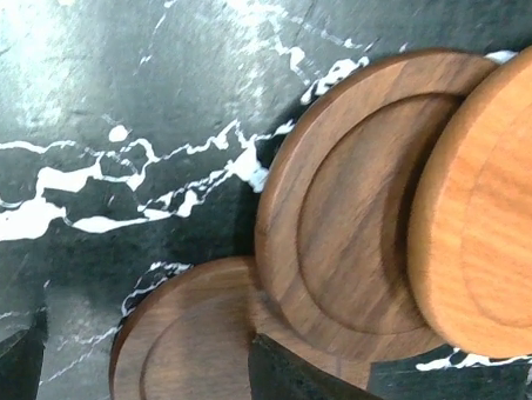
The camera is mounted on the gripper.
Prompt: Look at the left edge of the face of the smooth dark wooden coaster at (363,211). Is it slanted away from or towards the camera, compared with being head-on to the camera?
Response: Towards the camera

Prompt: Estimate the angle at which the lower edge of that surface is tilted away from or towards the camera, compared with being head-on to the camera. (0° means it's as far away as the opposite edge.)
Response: Away from the camera by 17 deg

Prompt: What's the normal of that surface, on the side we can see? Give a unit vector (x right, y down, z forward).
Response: (0.31, 0.22, -0.92)

